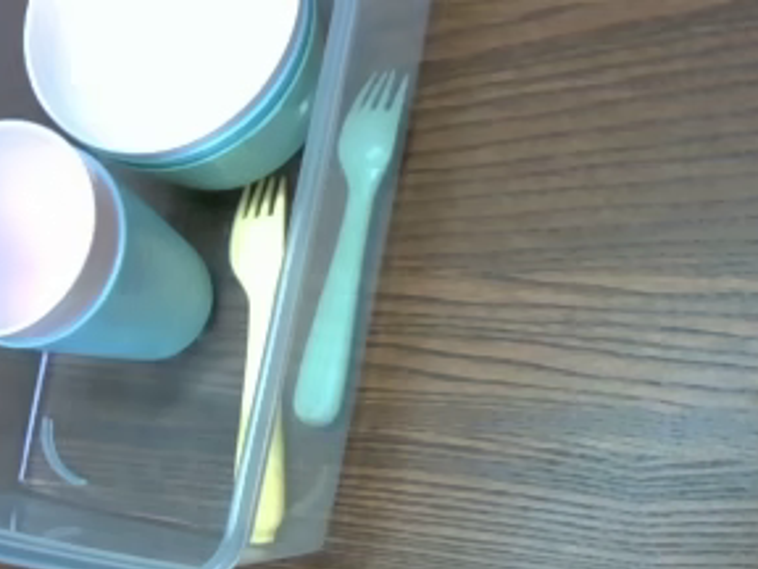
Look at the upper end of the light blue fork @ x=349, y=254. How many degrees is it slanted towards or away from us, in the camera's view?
14 degrees away.
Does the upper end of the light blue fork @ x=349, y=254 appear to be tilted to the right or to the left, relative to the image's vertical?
Right.
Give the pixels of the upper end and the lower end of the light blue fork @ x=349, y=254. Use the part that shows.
x=385, y=68 and x=316, y=425
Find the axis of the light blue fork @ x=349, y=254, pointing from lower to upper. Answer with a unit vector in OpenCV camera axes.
x=0.20, y=-0.96, z=0.20
